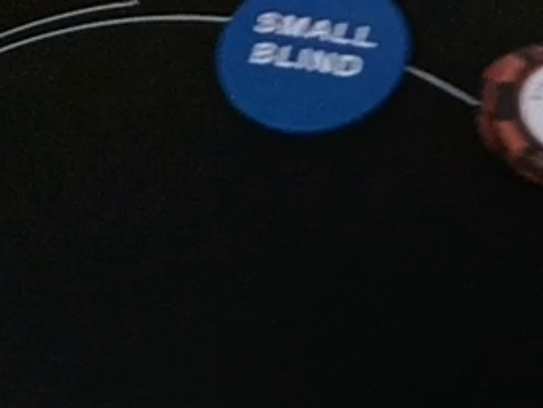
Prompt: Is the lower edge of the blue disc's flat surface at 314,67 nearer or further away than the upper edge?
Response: Nearer.

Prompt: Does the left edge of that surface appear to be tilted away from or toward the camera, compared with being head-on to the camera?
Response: Away.

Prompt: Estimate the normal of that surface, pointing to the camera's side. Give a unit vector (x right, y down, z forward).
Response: (-0.20, -0.29, -0.94)

